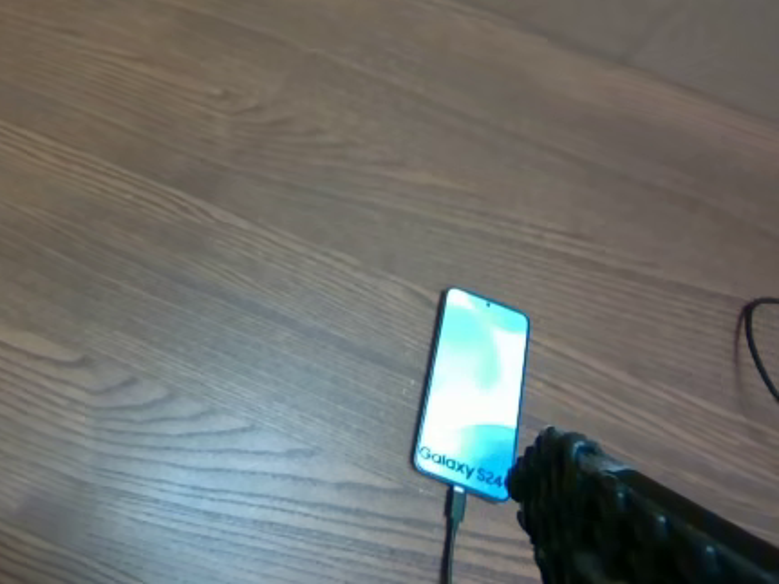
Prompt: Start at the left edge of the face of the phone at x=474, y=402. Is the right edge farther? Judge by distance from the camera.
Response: yes

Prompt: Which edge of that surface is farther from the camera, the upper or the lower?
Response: the upper edge

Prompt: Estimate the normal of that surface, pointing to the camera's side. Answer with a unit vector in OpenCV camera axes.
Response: x=0.37, y=-0.38, z=-0.85

